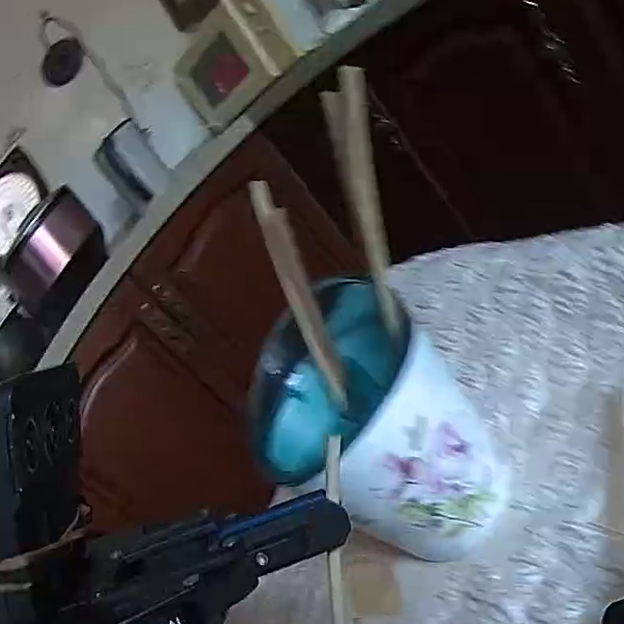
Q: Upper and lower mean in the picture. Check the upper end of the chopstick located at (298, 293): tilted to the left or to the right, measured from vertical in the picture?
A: Left.
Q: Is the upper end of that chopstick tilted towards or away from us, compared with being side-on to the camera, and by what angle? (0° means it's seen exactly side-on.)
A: Away by 2 degrees.
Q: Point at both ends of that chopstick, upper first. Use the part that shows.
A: (259, 178) and (347, 406)
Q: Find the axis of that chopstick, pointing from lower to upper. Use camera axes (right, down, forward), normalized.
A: x=-0.42, y=-0.91, z=0.00
